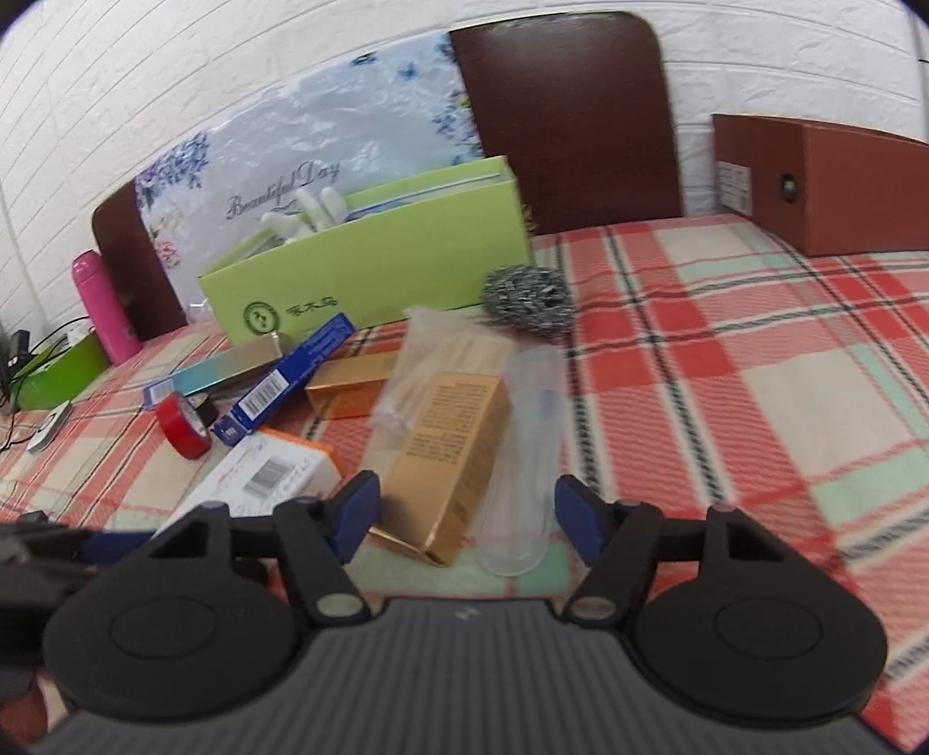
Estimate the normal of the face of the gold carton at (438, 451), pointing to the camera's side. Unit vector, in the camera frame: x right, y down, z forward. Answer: x=-0.23, y=-0.63, z=-0.74
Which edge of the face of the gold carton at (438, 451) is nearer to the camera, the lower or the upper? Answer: The lower edge
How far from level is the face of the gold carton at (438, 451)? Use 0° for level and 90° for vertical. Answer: 13 deg
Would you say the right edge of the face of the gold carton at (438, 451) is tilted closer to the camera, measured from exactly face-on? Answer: Yes
